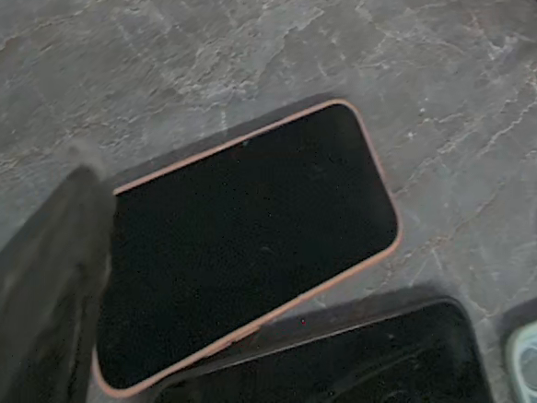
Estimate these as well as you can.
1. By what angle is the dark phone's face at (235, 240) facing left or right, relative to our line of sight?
right by 4°
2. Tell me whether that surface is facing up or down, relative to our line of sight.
up
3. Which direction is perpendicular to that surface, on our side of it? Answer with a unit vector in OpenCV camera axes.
x=0.11, y=-0.18, z=-0.98
